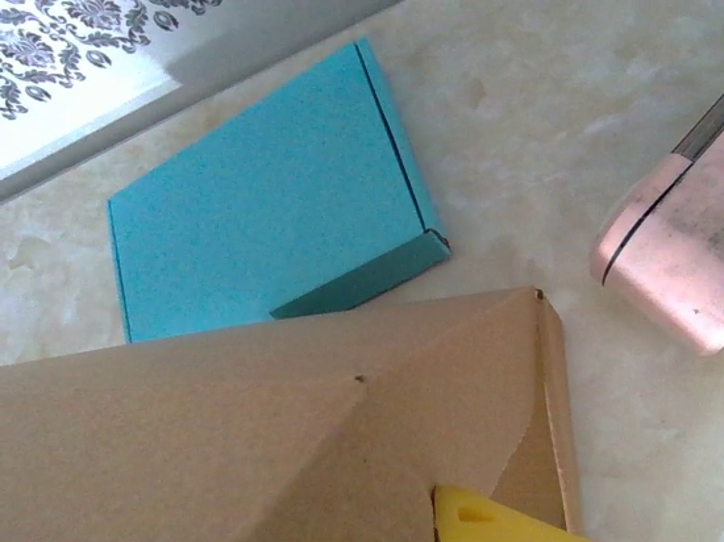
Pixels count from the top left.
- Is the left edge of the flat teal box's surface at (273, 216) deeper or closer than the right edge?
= Deeper.
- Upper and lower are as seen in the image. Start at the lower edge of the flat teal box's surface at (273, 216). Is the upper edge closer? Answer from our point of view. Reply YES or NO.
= NO
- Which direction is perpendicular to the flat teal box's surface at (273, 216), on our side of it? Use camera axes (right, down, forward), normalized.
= (-0.46, -0.27, -0.85)
